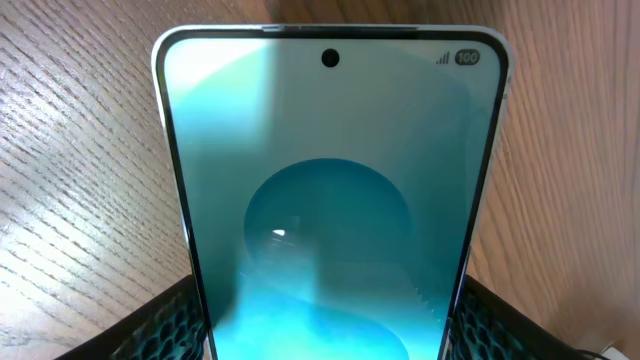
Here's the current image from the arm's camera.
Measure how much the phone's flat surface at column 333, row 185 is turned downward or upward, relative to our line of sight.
down by 23 degrees
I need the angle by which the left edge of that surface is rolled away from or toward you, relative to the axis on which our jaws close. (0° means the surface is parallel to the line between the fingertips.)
away by 1 degree
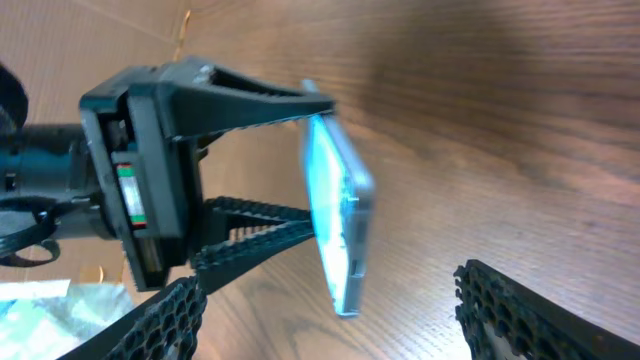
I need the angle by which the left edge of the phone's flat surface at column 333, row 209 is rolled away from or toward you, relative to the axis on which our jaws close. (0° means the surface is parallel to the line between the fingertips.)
away by 80 degrees
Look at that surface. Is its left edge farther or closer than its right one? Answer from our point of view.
farther
